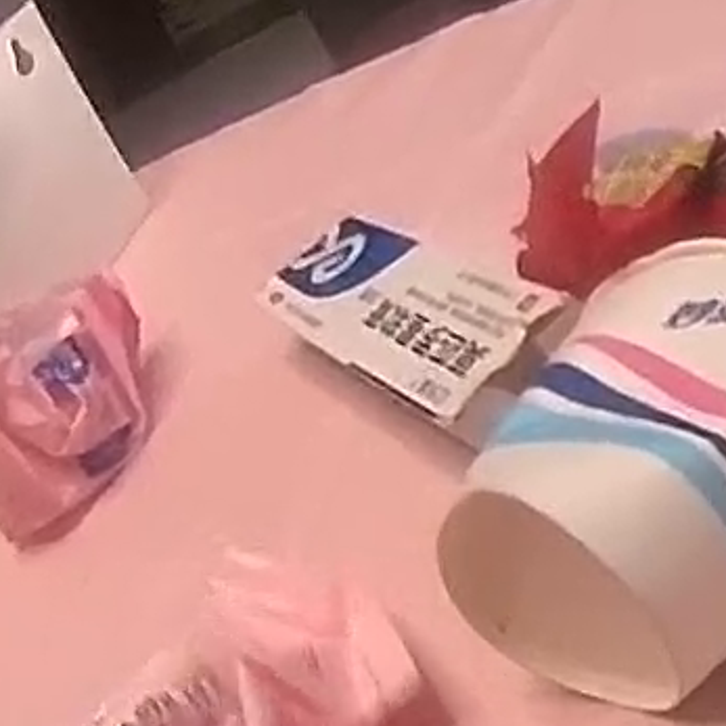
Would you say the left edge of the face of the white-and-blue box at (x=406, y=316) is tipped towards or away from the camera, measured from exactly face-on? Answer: Away from the camera
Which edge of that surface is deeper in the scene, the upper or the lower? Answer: The upper edge
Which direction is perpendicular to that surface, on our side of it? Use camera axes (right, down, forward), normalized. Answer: [-0.57, -0.70, -0.44]
